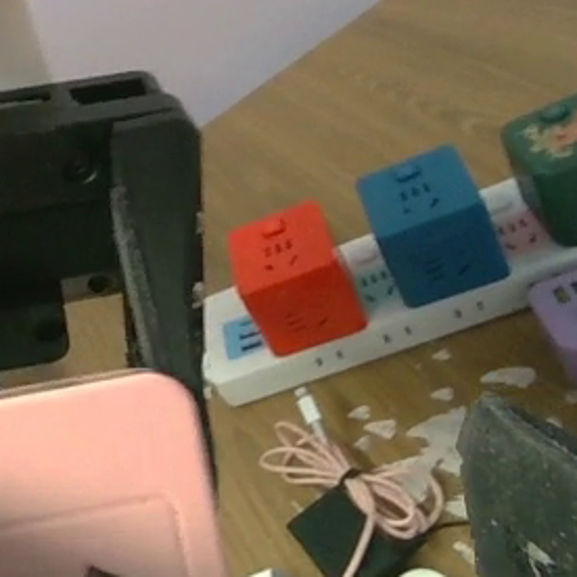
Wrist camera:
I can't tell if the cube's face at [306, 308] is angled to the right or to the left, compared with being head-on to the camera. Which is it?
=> To the right.
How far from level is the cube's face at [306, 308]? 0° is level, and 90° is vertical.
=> 89°.
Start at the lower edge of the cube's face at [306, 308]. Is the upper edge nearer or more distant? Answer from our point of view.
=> Nearer.
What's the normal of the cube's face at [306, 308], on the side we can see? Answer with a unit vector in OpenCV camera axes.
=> (0.17, 0.67, -0.72)
